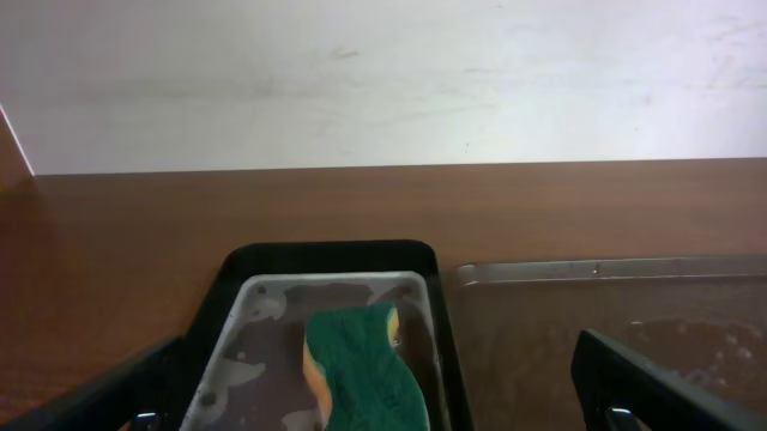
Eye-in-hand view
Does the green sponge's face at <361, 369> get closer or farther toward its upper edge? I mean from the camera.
Farther
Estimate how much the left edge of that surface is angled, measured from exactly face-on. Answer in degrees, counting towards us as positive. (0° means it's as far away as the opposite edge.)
-5
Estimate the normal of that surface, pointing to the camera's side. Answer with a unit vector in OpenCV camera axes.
x=-0.03, y=-0.86, z=-0.52
